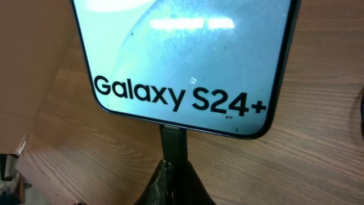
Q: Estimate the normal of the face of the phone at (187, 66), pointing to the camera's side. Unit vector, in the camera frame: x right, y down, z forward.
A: [-0.31, 0.39, -0.87]
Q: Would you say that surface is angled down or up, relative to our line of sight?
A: down
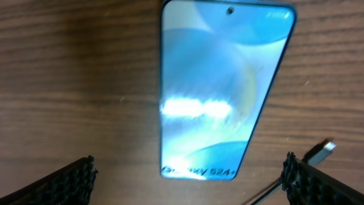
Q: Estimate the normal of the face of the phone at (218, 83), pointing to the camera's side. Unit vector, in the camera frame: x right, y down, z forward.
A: [-0.01, 0.57, -0.82]
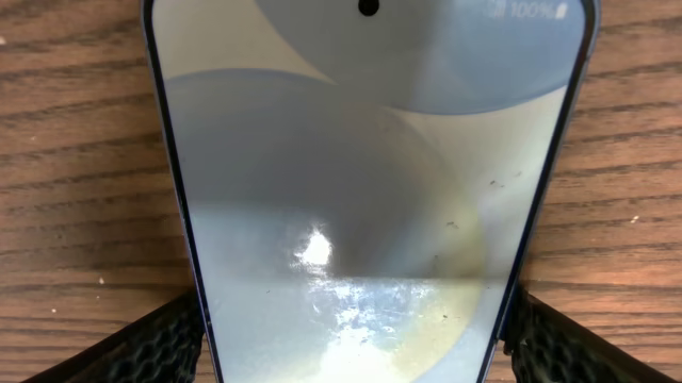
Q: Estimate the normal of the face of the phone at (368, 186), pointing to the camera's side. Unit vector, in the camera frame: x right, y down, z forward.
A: [-0.03, 0.45, -0.89]
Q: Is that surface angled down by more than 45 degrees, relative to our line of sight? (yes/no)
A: no
